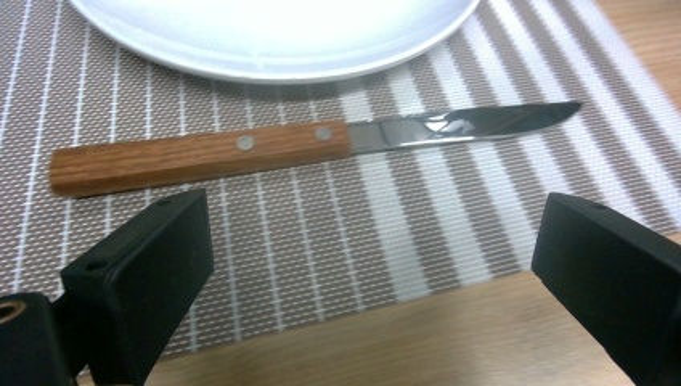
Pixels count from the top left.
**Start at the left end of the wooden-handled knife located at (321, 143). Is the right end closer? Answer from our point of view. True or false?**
false

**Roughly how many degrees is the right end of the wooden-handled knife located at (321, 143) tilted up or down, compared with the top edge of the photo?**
7° up

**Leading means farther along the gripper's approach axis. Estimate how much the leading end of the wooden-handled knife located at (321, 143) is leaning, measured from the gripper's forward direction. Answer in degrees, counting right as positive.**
75

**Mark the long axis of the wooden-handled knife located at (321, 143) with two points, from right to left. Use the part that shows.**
(580, 113) and (47, 176)

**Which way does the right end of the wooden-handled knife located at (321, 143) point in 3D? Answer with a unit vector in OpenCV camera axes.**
x=0.96, y=-0.15, z=0.23

